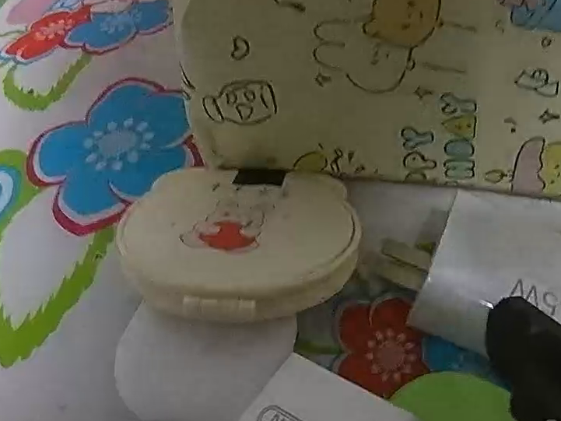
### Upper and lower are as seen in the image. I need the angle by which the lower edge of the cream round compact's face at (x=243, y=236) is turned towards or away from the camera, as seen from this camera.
58 degrees towards

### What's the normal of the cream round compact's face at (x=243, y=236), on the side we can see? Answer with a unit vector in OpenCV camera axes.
(0.02, -0.87, -0.48)

